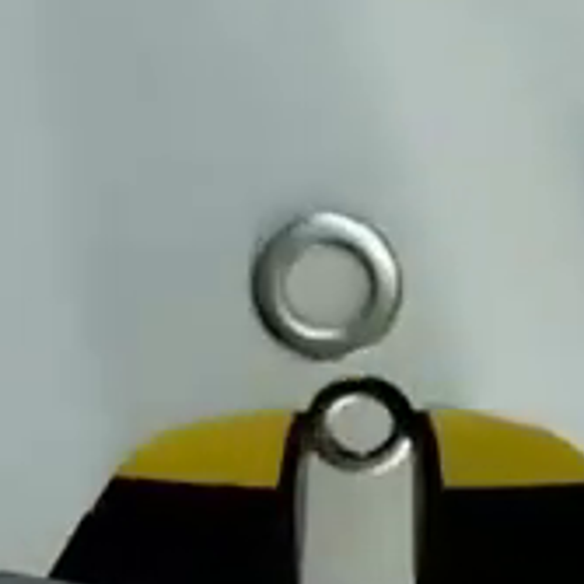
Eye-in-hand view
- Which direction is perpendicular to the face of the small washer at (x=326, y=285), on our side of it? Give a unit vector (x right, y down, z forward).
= x=-0.09, y=-0.02, z=-1.00
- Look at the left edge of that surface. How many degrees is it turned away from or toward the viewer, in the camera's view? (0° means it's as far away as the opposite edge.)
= away from the viewer by 3°
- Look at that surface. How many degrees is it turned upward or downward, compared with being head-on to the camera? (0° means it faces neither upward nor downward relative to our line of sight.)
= upward by 1°
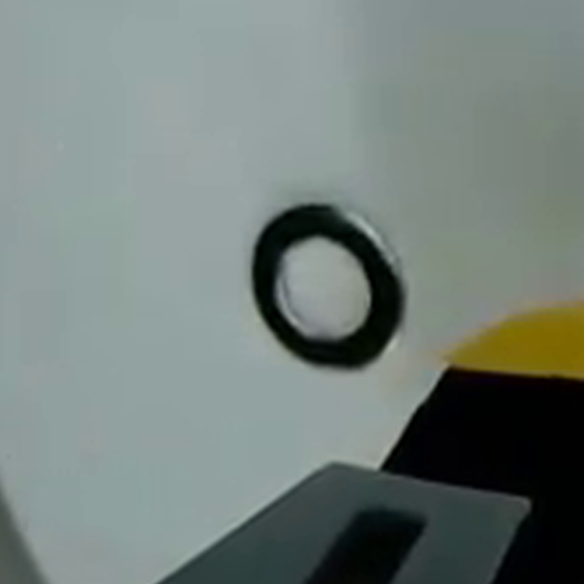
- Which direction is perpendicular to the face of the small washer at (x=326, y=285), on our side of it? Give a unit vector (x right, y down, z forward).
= x=-0.47, y=0.20, z=-0.86
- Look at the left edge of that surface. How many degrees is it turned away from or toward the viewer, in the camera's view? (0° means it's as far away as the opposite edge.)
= away from the viewer by 26°
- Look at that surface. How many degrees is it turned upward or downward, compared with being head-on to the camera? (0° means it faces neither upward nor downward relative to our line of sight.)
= downward by 13°
